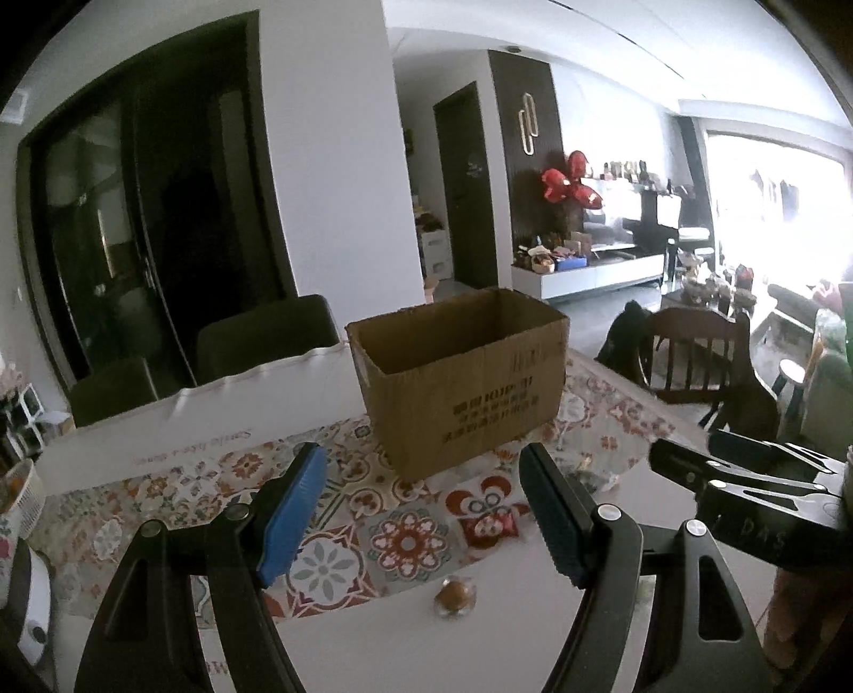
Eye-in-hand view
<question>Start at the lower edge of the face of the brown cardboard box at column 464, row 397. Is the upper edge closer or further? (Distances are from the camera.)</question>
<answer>closer</answer>
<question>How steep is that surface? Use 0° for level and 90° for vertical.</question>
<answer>88 degrees</answer>
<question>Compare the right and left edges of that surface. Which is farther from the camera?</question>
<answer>the right edge</answer>
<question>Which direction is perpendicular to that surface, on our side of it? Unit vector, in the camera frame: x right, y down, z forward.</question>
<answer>[0.40, 0.40, -0.82]</answer>
